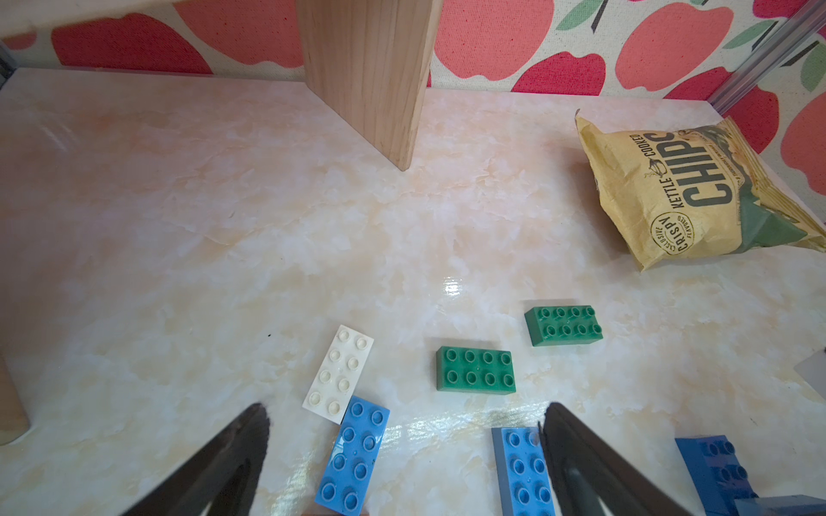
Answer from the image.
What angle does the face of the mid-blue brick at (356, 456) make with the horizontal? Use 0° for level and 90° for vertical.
1 deg

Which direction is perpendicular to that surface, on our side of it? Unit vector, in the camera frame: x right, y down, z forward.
(0.15, -0.50, -0.85)

